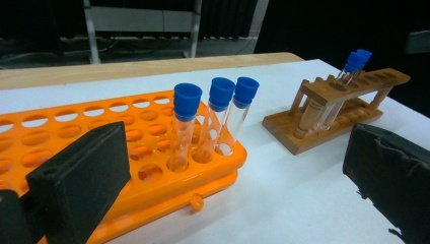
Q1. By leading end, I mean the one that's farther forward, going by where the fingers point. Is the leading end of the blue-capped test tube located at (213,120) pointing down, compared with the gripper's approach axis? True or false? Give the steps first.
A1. Ends: lower (201,163); upper (225,78)
Axis, upper to lower (right, down, forward): [-0.21, 0.72, 0.66]
Fingers: [0.00, -0.30, 0.95]
Result: true

